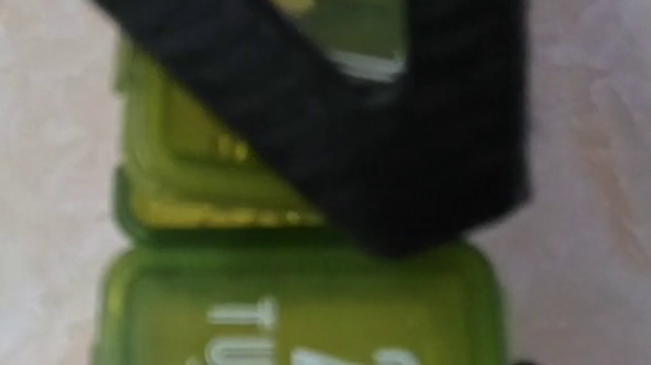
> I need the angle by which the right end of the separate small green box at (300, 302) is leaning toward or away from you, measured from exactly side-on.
3° away from me
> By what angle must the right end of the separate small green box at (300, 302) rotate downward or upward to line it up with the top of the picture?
Turn it 1° downward
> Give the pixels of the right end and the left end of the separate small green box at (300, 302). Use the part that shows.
(503, 296) and (96, 300)
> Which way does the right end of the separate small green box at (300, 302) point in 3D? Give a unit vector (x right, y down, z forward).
x=1.00, y=-0.01, z=0.08
